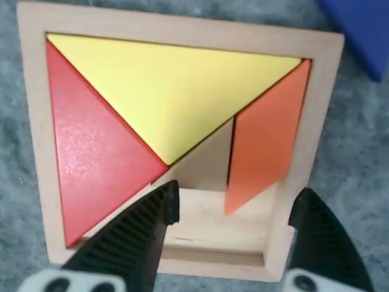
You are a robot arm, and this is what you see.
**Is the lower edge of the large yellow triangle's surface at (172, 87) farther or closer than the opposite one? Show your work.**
Normal (right, down, forward): (-0.02, 0.36, -0.93)
Result: Farther.

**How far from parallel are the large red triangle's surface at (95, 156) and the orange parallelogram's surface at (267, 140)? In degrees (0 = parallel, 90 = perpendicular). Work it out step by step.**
Normal (right, down, forward): (-0.03, 0.35, -0.93)
Other normal: (-0.02, 0.36, -0.93)
Result: 0°.

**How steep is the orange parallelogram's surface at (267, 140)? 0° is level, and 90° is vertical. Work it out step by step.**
Normal (right, down, forward): (-0.02, 0.36, -0.93)
Up: (-0.02, 0.35, -0.93)
Result: 0°.

